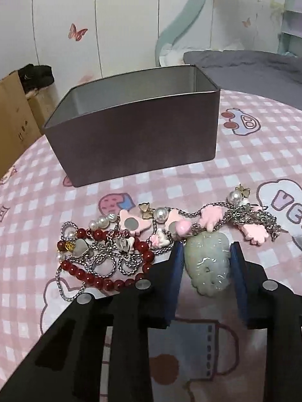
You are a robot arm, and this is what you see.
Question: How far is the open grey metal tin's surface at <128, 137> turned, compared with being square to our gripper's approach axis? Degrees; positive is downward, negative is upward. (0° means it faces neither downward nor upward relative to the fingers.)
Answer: 37

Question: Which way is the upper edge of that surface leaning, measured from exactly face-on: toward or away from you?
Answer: Toward.

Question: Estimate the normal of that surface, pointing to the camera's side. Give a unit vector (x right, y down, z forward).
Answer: x=0.11, y=0.77, z=-0.63

